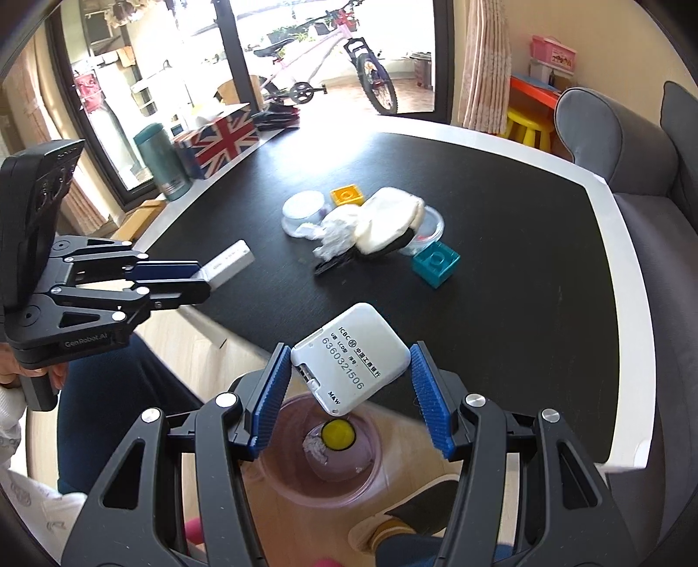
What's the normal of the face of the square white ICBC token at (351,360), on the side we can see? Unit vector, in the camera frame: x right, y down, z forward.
[-0.01, -0.43, -0.90]
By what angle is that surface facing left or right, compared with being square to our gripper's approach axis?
left by 1 degree
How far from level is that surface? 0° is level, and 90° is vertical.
12 degrees
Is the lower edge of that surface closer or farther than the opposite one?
closer
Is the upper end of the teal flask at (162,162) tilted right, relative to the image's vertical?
no
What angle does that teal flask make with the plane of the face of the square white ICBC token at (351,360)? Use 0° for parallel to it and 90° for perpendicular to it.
77 degrees
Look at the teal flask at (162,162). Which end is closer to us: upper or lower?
upper
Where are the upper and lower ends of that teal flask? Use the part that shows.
(147,126) and (179,197)
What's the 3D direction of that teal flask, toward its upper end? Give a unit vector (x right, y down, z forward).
[-0.08, -0.61, -0.79]
